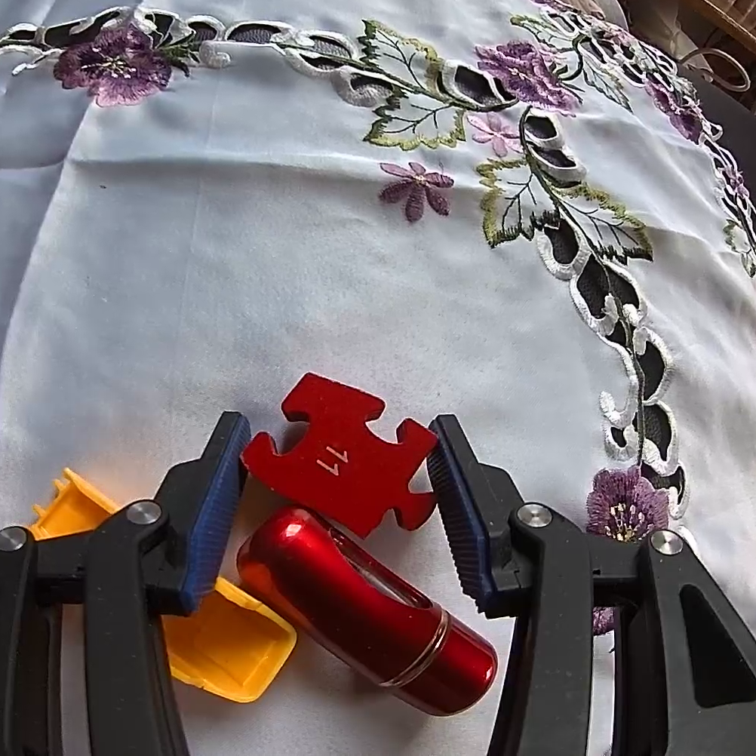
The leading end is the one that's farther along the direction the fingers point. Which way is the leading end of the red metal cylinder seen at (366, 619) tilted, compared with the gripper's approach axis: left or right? left
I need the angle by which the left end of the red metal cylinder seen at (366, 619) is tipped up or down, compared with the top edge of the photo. up by 36°
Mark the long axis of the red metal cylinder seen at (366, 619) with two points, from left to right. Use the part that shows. (256, 530) and (483, 694)
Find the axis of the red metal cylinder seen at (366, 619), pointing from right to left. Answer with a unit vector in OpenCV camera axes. [-0.77, -0.63, 0.09]
